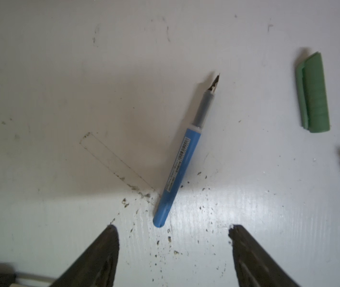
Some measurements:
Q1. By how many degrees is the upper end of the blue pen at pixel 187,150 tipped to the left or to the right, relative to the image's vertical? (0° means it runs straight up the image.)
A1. right by 22 degrees

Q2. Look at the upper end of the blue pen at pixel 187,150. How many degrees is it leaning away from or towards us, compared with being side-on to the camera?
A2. towards by 5 degrees

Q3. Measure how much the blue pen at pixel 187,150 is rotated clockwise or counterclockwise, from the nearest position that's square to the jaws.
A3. CW by 25 degrees

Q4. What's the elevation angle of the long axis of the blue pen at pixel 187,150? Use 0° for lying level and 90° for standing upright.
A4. 2 degrees

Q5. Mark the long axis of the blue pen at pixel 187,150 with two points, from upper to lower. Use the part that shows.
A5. 217,74 and 156,226

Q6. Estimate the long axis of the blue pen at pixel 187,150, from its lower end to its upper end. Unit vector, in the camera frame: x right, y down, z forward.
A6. (0.38, -0.92, -0.07)

